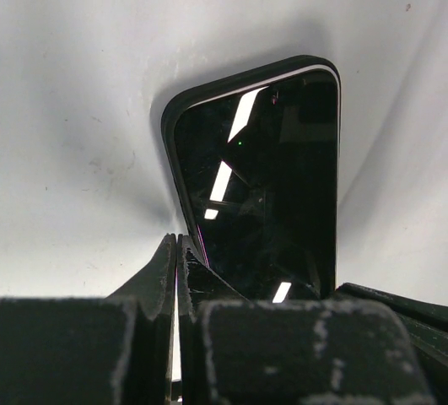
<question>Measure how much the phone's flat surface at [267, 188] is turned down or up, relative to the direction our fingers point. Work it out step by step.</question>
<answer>Normal (right, down, forward): [0.39, 0.44, -0.81]
Fingers: [-0.09, -0.77, 0.63]
Result: Up by 23°</answer>
